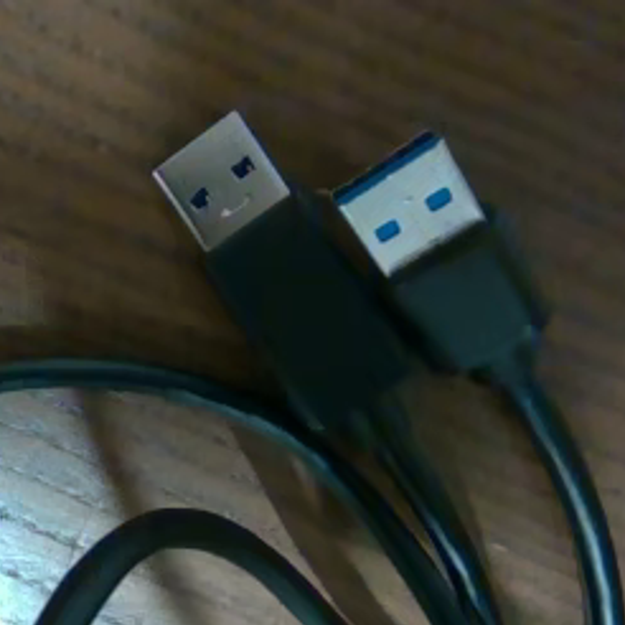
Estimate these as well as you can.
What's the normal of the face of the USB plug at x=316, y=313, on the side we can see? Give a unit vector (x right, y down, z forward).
x=0.27, y=0.15, z=-0.95
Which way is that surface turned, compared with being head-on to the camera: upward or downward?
Downward
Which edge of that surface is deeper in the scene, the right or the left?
The right edge
